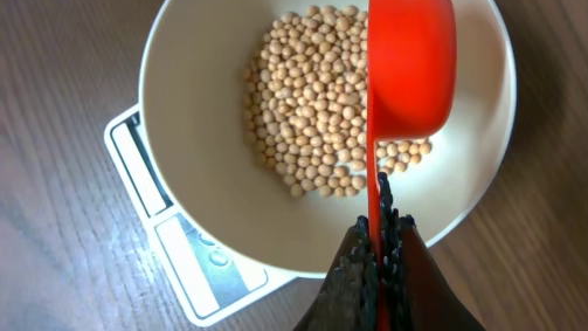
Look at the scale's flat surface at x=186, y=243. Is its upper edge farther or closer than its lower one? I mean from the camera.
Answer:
Closer.
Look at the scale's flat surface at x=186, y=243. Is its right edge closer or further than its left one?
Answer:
Closer.
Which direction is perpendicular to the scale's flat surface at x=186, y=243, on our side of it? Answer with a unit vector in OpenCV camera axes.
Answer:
x=-0.31, y=0.09, z=-0.95
